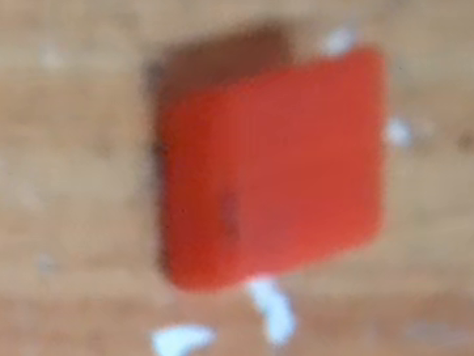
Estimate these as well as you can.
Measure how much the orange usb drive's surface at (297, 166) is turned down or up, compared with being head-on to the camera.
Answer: 7 degrees up.
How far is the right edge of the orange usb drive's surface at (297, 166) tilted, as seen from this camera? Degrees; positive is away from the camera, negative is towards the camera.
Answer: 40
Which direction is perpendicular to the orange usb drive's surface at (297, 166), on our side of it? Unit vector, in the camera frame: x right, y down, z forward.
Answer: x=0.61, y=-0.10, z=-0.79
